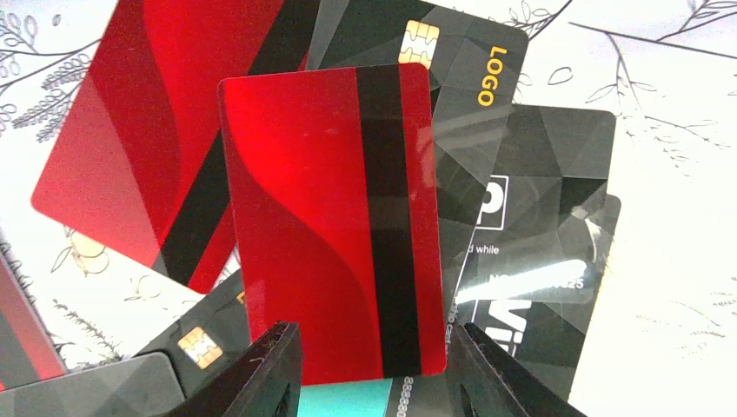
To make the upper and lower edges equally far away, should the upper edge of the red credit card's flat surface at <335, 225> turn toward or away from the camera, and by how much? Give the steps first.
Normal (right, down, forward): [0.02, 0.15, -0.99]
Result: Turn it 11 degrees away from the camera.
